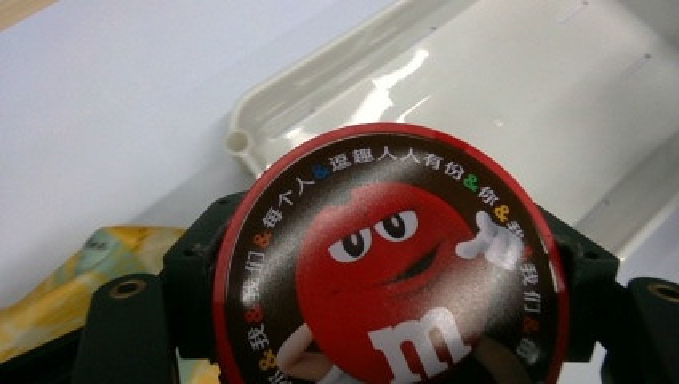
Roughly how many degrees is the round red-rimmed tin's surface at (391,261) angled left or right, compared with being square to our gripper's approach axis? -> Right by 3°.
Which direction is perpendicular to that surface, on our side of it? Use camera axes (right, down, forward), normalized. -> x=0.04, y=-0.16, z=-0.99
